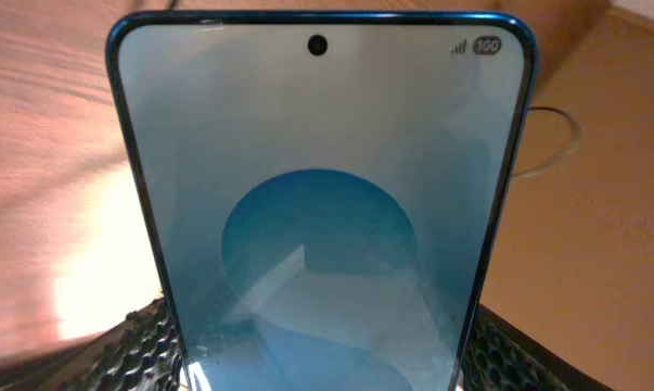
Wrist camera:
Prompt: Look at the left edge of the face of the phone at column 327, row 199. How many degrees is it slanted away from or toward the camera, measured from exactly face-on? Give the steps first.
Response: Normal (right, down, forward): x=-0.05, y=0.39, z=-0.92
Result: 3 degrees away

